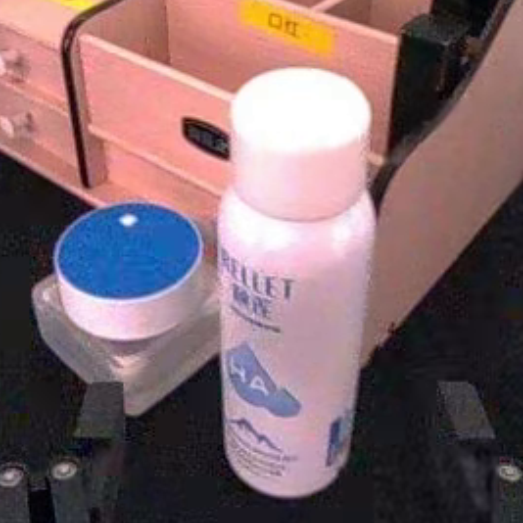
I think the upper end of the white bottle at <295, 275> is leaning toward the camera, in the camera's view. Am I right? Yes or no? Yes
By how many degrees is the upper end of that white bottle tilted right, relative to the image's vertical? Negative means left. 4
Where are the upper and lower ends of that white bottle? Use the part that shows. <309, 68> and <279, 496>
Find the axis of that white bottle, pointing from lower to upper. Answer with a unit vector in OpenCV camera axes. (0.03, -0.77, -0.63)
